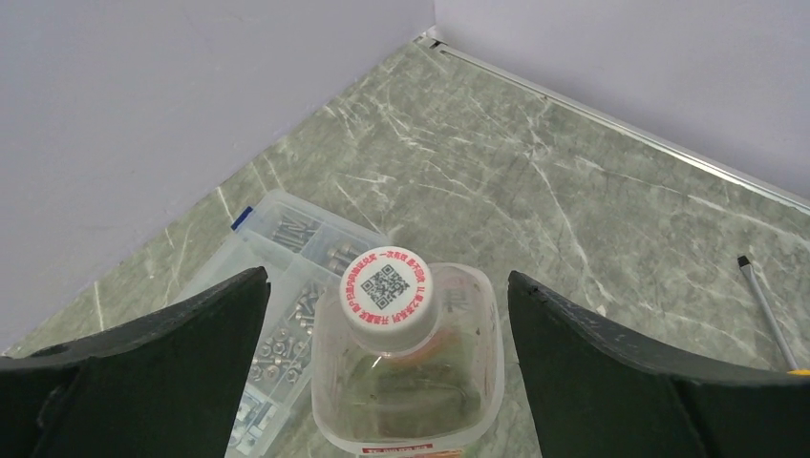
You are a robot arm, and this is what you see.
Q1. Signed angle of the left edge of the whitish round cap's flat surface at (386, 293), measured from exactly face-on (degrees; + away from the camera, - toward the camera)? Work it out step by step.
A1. Normal (right, down, forward): (-0.09, -0.51, -0.85)
Result: 8

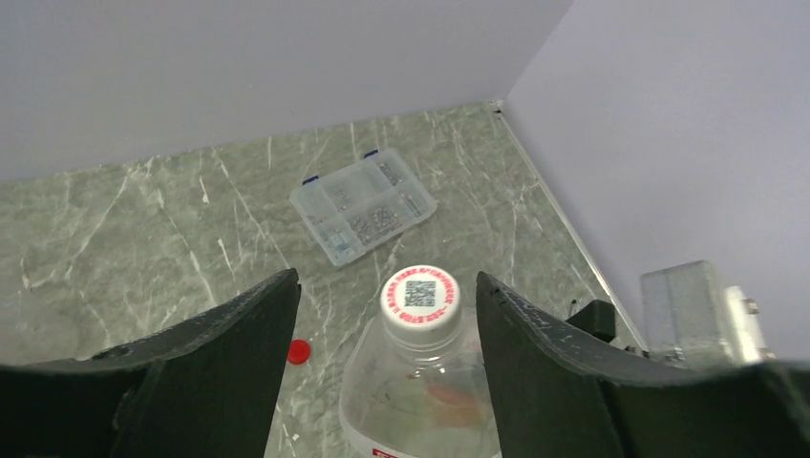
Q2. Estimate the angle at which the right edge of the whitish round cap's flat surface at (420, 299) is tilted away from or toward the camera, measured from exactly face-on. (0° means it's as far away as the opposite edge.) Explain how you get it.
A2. Normal (right, down, forward): (-0.12, -0.60, -0.79)
Result: 5 degrees toward

